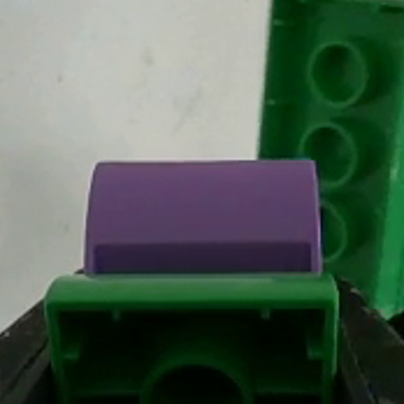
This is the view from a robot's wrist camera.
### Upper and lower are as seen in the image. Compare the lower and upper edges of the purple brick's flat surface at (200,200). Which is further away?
The upper edge.

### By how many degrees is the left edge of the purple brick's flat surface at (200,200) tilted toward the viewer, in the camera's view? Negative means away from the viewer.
3

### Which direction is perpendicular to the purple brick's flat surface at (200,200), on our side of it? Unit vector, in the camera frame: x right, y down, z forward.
x=0.04, y=-0.62, z=-0.79

